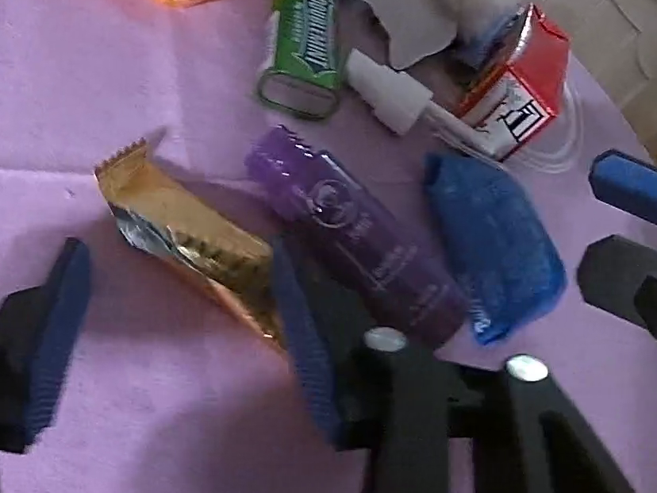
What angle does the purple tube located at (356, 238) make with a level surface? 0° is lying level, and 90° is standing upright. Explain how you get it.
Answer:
Ends: right (452, 336); left (257, 142)
Axis, left to right (right, down, forward): x=0.71, y=0.71, z=-0.04
Up: x=0.53, y=-0.38, z=-0.76
Result: 8°.
